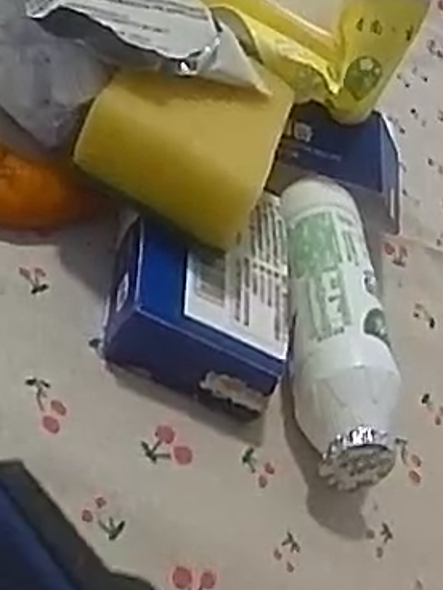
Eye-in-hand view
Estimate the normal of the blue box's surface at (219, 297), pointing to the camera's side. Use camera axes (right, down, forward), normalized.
[0.49, -0.61, -0.62]
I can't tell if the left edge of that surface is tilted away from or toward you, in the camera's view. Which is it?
toward me
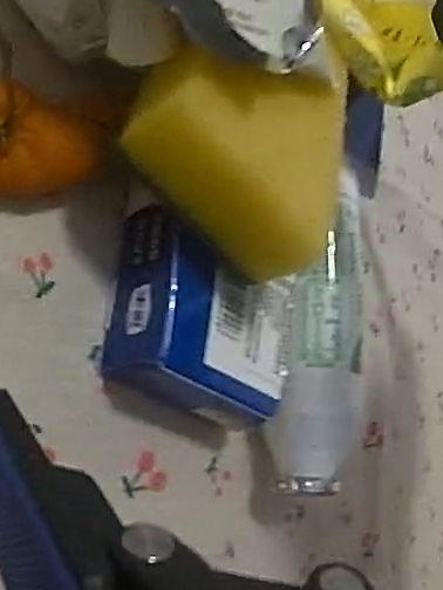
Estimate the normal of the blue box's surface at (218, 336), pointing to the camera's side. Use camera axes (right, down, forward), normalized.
[0.77, -0.11, -0.62]
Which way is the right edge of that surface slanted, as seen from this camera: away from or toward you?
away from me
